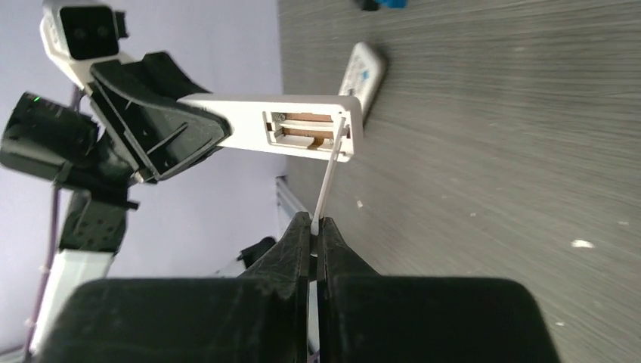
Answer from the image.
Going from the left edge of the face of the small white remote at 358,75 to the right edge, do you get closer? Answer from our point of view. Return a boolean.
True

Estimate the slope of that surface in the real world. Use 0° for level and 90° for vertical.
3°.

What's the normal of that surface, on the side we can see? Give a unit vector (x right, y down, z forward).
x=-0.89, y=0.20, z=-0.42

